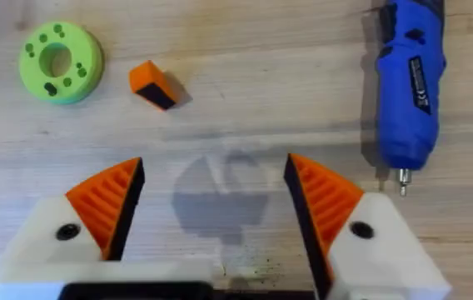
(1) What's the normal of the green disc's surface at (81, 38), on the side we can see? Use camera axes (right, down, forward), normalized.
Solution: (-0.04, -0.04, -1.00)
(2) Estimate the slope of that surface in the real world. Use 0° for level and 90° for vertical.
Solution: 0°
